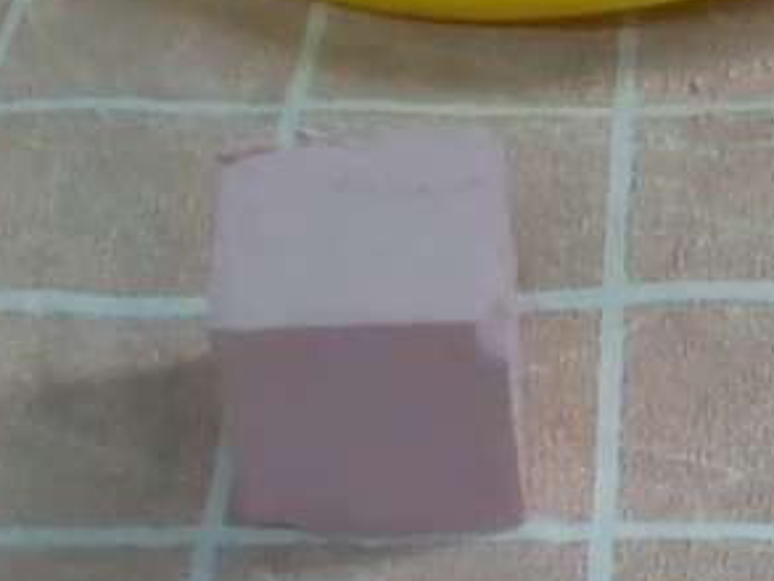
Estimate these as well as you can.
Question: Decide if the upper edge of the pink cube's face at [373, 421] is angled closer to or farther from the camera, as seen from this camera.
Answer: Closer

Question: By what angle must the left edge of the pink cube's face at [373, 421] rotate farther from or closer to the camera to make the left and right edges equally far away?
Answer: Turn it 6° closer to the camera

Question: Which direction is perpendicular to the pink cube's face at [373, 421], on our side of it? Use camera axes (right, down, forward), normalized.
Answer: [-0.07, 0.67, -0.74]

